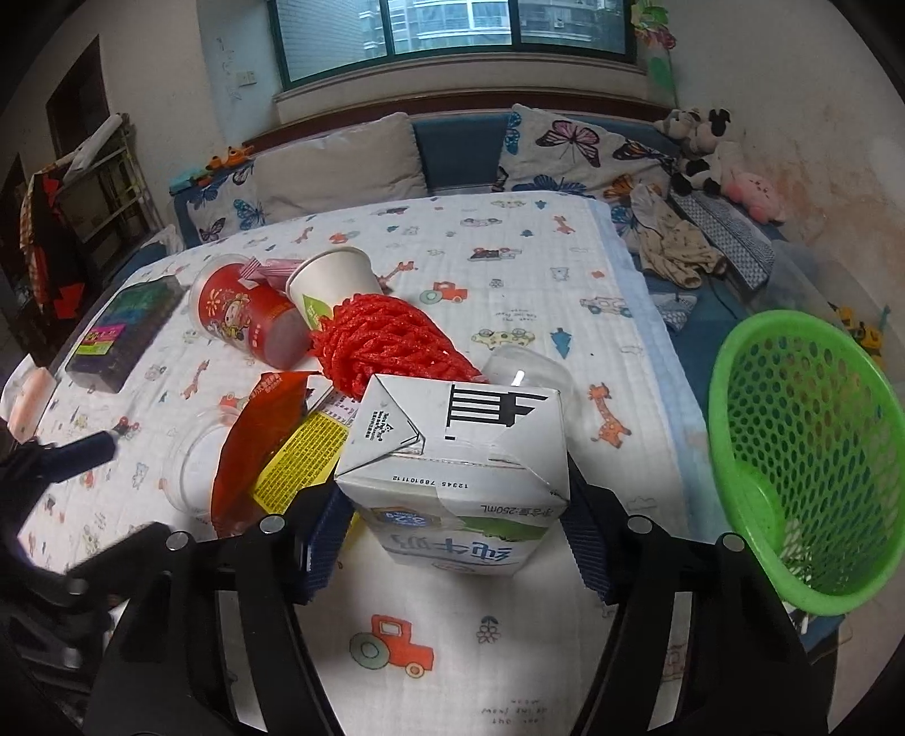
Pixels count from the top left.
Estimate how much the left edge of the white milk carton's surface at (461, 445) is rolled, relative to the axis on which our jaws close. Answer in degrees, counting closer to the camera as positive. -1
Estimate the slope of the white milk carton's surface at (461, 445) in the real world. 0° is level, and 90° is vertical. 5°
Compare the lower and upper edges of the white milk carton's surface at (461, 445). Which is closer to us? the lower edge
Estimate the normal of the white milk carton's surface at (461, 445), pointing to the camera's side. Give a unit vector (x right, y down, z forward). [-0.02, -0.68, -0.73]
